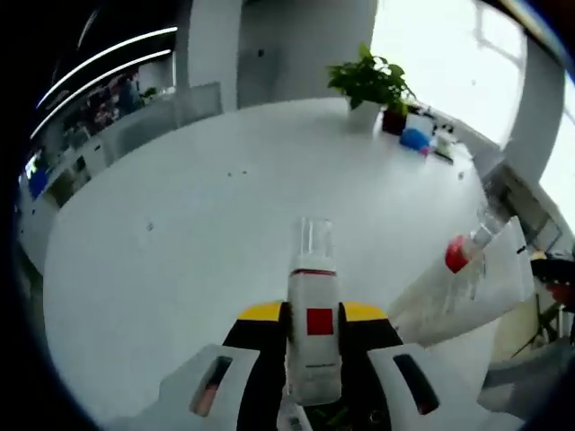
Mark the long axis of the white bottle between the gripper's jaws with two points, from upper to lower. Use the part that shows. (x=310, y=217) and (x=317, y=405)
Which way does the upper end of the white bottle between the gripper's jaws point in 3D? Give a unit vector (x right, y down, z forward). [0.03, -0.80, 0.60]
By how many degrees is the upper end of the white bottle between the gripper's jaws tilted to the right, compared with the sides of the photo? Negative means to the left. -2
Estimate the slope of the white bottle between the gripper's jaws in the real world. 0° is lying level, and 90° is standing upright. 9 deg
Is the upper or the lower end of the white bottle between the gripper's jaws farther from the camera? the upper end
